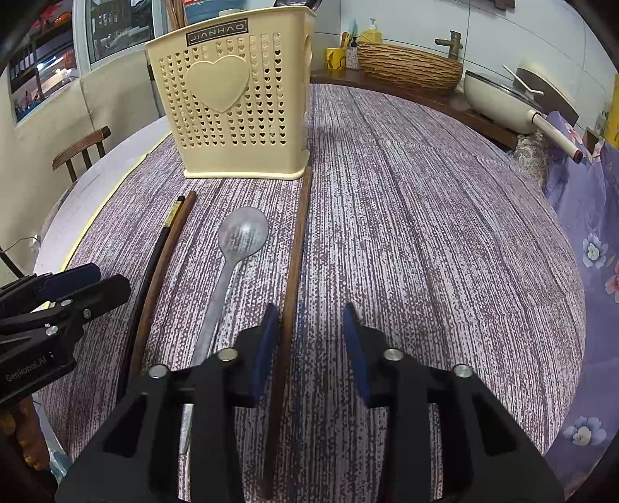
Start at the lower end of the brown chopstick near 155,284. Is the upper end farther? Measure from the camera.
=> yes
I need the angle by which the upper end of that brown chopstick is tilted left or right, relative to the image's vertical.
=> 18° right
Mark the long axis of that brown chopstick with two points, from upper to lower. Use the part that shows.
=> 194,191 and 133,382
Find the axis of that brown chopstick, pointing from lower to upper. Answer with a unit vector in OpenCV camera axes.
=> (-0.03, -0.79, 0.62)
